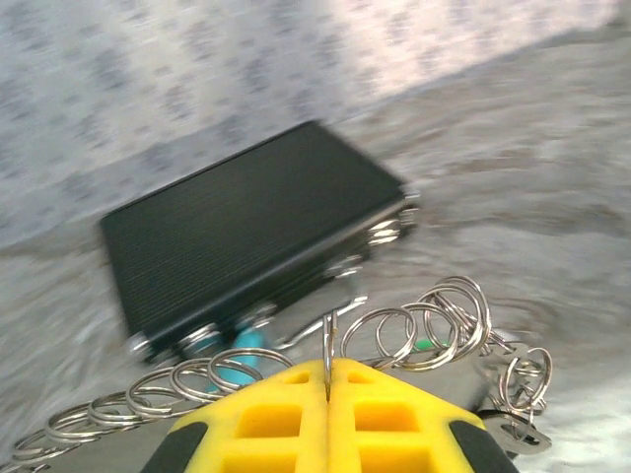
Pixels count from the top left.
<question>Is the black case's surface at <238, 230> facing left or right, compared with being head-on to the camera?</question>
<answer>left</answer>
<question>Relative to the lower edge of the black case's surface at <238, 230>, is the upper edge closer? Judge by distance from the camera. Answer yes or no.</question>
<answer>no</answer>
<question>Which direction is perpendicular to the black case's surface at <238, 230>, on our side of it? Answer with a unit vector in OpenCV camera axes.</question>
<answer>(-0.16, -0.68, -0.72)</answer>
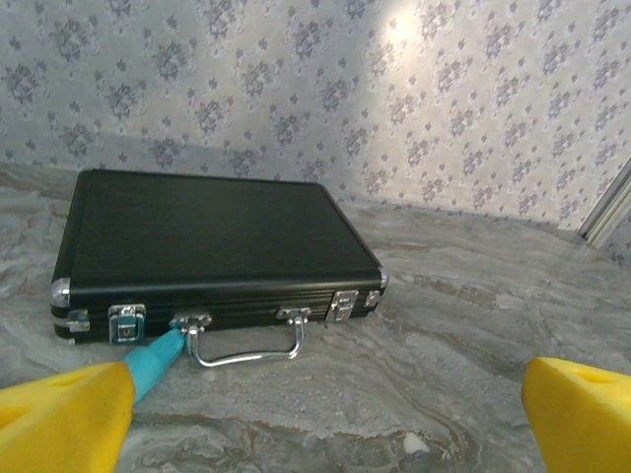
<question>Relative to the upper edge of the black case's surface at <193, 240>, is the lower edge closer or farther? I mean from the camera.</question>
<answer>closer</answer>
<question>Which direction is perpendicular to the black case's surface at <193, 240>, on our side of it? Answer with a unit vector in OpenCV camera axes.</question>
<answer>(0.24, -0.81, -0.54)</answer>
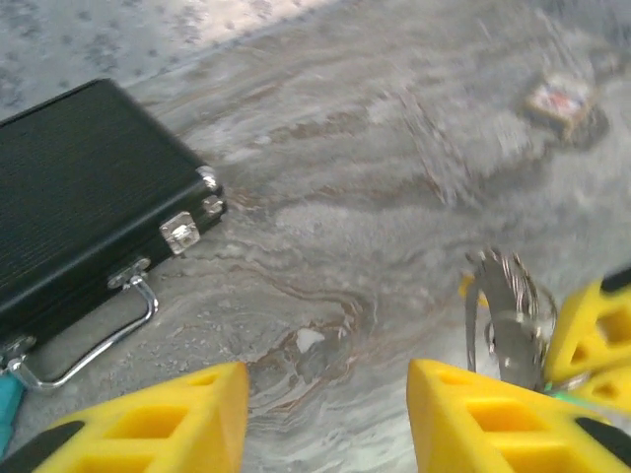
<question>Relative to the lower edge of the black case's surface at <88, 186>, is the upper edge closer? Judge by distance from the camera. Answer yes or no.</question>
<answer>no</answer>
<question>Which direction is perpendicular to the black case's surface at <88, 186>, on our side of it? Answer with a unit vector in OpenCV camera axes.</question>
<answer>(-0.03, -0.55, -0.83)</answer>
